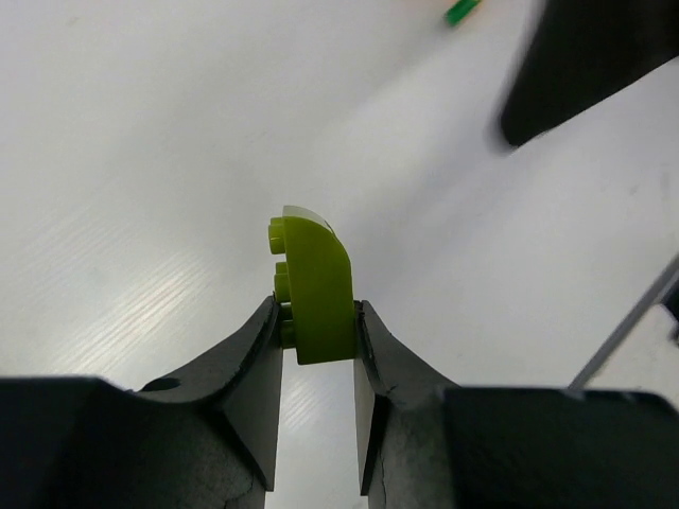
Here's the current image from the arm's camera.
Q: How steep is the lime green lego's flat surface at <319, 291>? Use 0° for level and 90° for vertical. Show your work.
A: Normal (right, down, forward): x=0.11, y=0.29, z=-0.95
Up: x=0.23, y=-0.06, z=-0.97
Result: 21 degrees.
